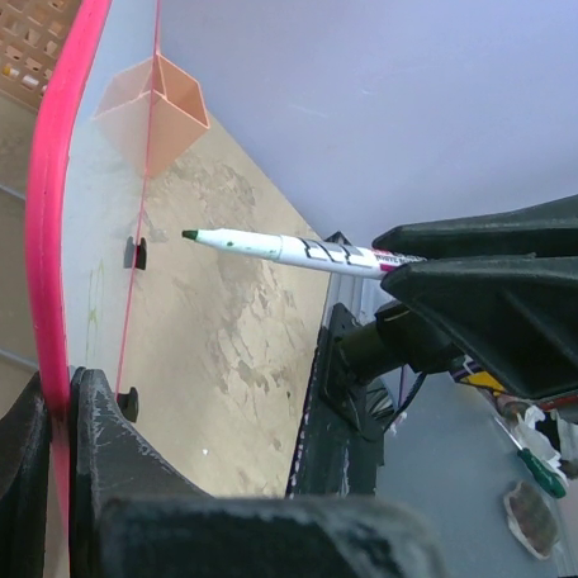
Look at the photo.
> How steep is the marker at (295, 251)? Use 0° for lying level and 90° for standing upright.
30 deg
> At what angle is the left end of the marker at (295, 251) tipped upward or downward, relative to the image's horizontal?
9 deg upward
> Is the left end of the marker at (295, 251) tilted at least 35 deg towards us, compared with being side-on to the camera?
nope
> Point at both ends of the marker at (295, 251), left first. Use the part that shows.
(183, 232) and (421, 271)
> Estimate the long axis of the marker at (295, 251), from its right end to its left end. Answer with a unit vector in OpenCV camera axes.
[-0.93, -0.16, -0.34]
